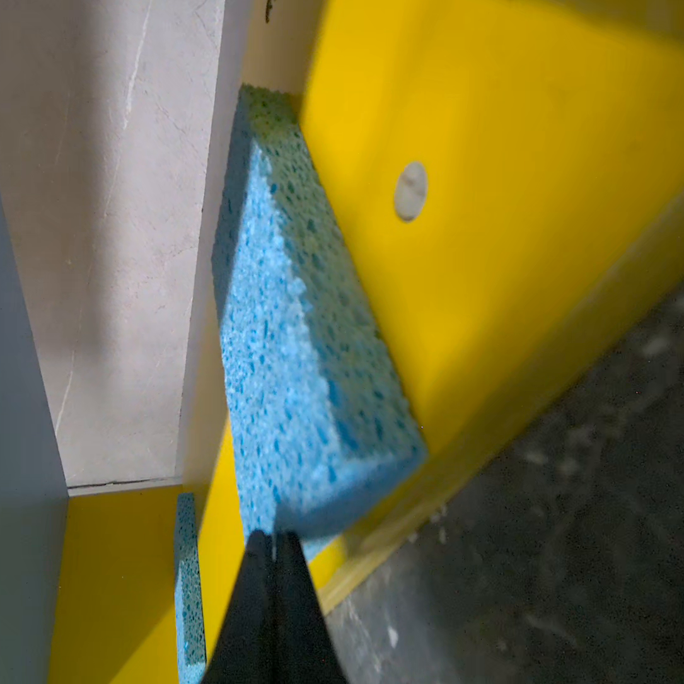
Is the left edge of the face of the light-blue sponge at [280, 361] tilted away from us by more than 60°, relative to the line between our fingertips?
yes

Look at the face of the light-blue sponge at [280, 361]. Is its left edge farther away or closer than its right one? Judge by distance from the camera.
farther away

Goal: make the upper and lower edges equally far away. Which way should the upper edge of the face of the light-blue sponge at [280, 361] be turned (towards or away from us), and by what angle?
0°

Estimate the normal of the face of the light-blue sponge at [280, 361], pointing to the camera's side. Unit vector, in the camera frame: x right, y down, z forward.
[-0.86, -0.01, -0.51]

